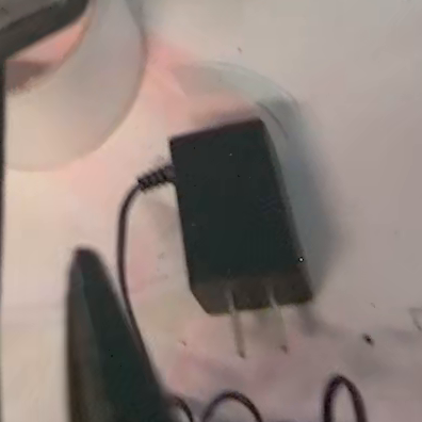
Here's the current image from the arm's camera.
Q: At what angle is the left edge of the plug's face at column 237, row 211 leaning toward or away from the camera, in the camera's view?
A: away by 11 degrees
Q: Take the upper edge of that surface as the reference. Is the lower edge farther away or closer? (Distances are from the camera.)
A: closer
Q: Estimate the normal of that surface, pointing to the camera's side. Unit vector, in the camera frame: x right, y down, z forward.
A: (-0.20, -0.40, -0.90)
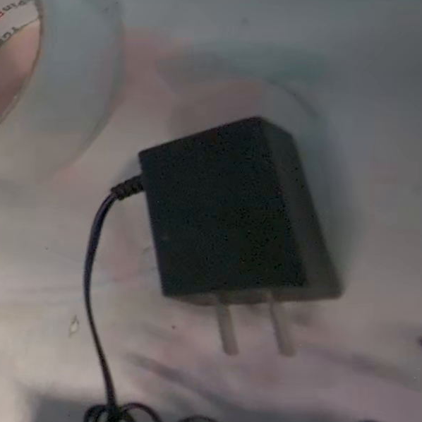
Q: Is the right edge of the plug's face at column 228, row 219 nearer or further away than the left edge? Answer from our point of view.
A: nearer
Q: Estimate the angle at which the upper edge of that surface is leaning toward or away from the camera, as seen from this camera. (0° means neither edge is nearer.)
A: away by 11 degrees
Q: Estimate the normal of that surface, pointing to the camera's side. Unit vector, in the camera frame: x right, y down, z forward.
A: (-0.36, -0.20, -0.91)
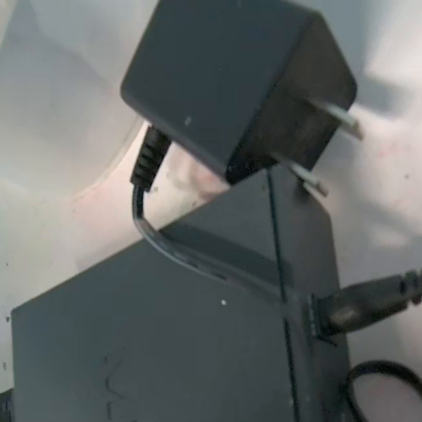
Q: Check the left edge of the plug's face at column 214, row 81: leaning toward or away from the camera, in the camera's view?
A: away
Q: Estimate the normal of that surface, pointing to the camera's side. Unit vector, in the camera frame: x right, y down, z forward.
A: (-0.57, -0.36, -0.74)
